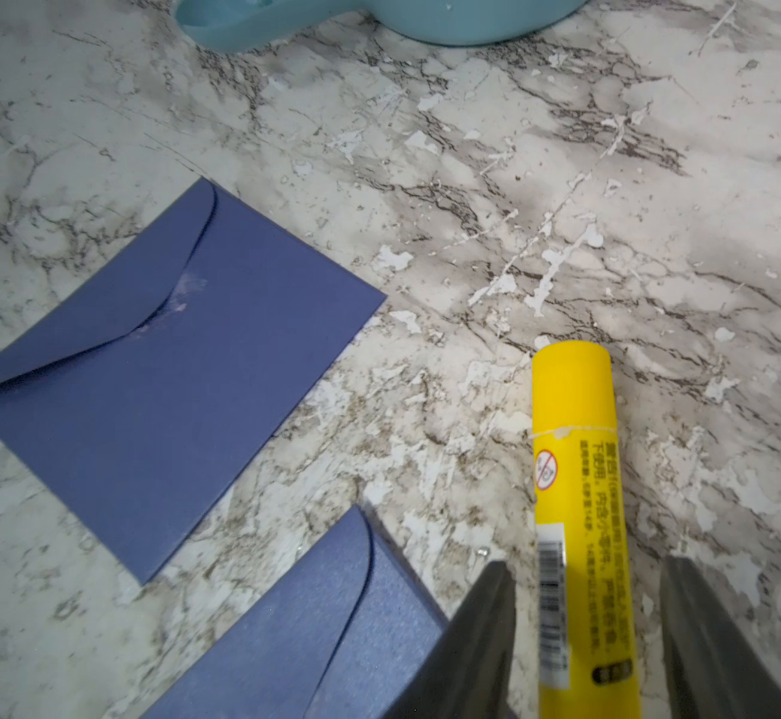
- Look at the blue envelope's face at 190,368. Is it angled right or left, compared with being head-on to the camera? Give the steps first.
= Normal (right, down, forward): x=-0.41, y=-0.38, z=-0.83
Result: Left.
